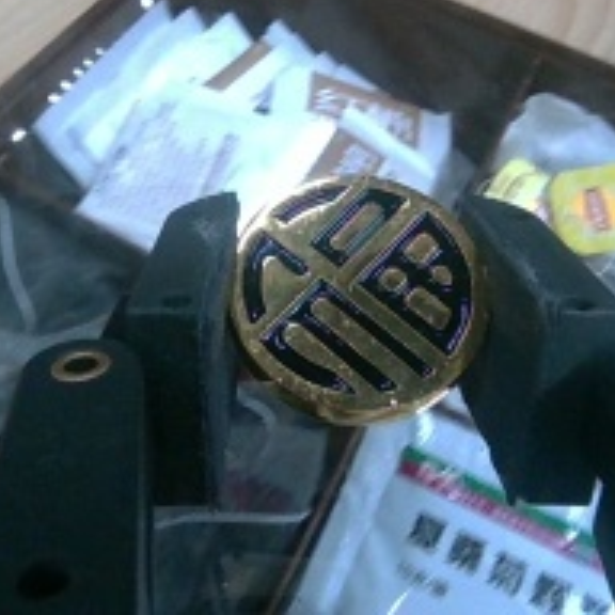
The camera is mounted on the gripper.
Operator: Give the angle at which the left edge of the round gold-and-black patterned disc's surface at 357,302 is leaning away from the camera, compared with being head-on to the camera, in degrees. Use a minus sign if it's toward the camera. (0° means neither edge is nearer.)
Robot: -4
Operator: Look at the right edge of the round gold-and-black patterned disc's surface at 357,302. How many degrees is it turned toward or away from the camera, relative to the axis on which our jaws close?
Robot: 2 deg toward
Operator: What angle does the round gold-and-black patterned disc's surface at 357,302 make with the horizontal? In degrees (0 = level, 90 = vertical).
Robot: 14 deg
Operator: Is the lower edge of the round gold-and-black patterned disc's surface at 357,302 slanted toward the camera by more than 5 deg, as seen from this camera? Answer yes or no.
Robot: yes
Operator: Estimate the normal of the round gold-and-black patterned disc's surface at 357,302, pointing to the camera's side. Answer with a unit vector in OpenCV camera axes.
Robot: [0.01, -0.25, -0.97]
